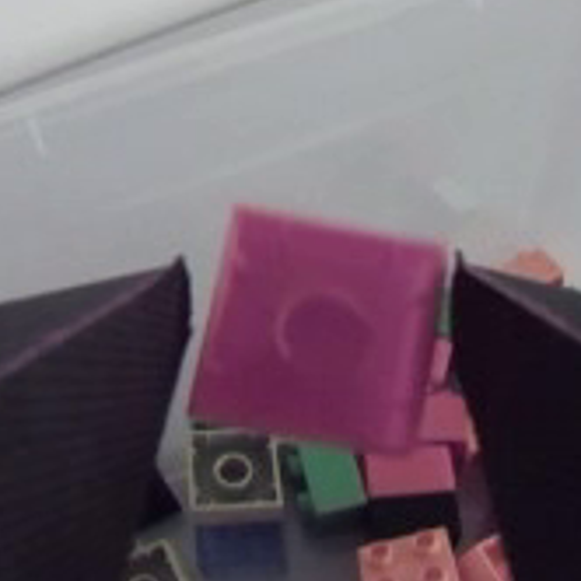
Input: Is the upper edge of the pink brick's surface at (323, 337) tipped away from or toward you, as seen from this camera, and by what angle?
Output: Toward me by 6°
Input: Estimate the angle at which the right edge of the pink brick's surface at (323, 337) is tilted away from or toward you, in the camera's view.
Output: Toward me by 2°
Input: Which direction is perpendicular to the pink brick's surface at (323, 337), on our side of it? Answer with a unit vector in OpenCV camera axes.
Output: x=-0.07, y=0.05, z=-1.00
